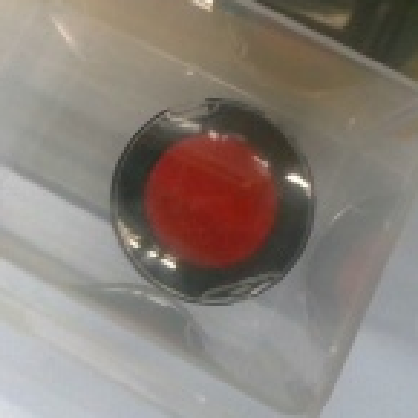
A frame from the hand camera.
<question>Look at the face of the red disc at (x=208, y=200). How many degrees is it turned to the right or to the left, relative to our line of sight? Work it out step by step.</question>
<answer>Normal (right, down, forward): (0.03, -0.12, -0.99)
Result: right by 2 deg</answer>
